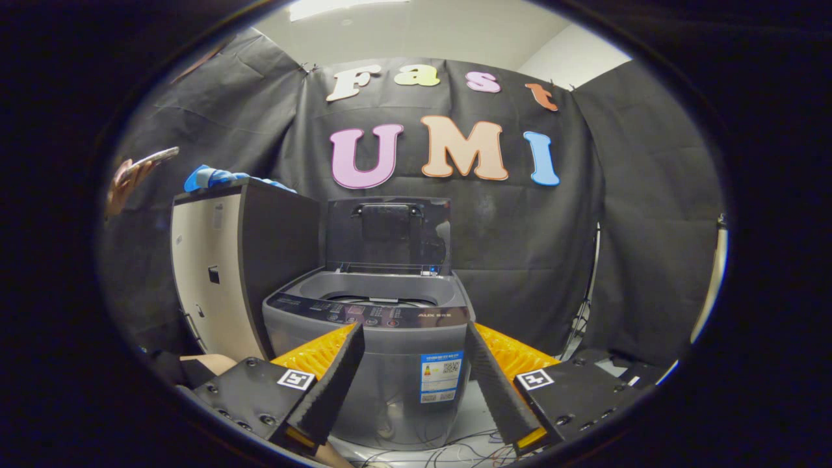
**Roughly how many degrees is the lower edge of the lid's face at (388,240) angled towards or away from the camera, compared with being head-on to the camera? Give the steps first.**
Normal (right, down, forward): (-0.05, -0.04, -1.00)
Result: Towards the camera by 1°.

